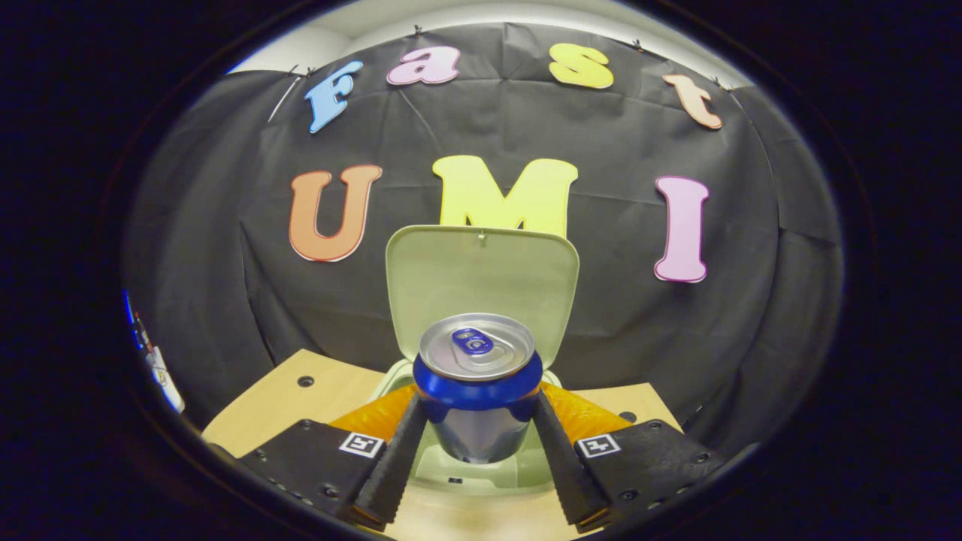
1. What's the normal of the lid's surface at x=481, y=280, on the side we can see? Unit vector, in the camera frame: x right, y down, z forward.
x=-0.04, y=0.31, z=-0.95
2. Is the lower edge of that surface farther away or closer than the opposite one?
farther away
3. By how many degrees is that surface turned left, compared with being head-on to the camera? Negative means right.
2
